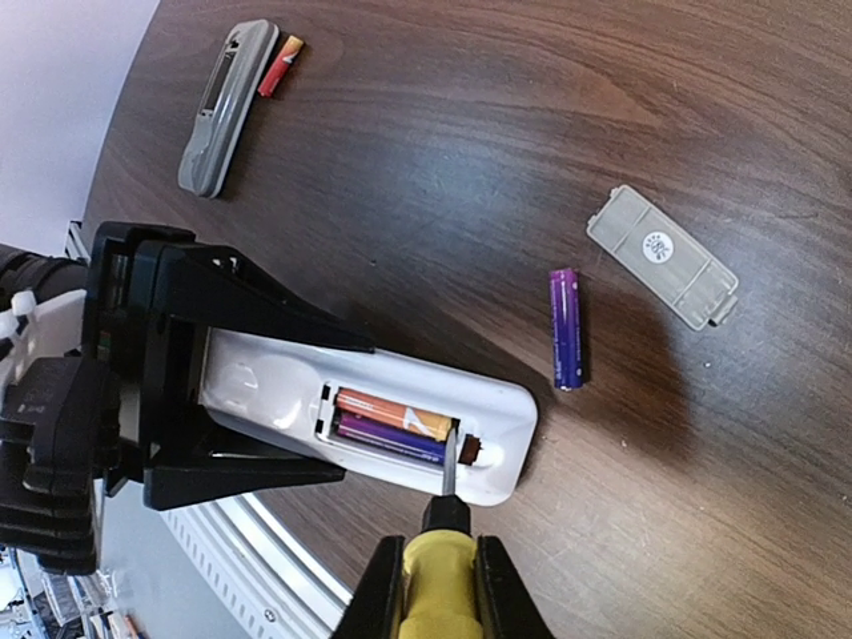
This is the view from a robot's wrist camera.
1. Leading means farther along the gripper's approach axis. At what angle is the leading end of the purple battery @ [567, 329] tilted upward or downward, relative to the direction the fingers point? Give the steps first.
Ends: upper [562, 269]; lower [570, 389]
Axis, lower to upper (right, down, forward): (-0.06, -1.00, 0.03)
Fingers: (0.02, -0.41, 0.91)
Result: 65 degrees upward
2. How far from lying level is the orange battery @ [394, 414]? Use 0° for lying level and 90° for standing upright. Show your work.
Ends: right [453, 431]; left [336, 396]
Axis, left to right (right, down, forward): (0.96, 0.27, -0.06)
Up: (-0.52, -0.02, -0.85)
Result: 27 degrees
